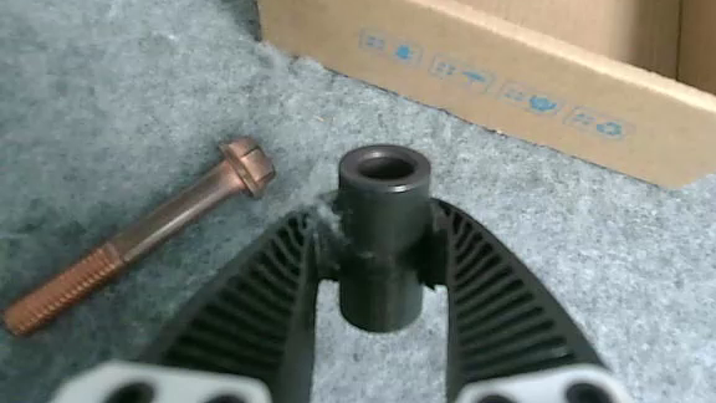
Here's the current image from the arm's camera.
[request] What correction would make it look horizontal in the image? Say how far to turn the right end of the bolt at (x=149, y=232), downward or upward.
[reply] turn it down by 35°
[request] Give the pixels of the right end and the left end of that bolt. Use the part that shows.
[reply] (x=265, y=152) and (x=9, y=329)
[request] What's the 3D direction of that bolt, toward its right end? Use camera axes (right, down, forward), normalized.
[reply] [0.78, -0.60, 0.18]
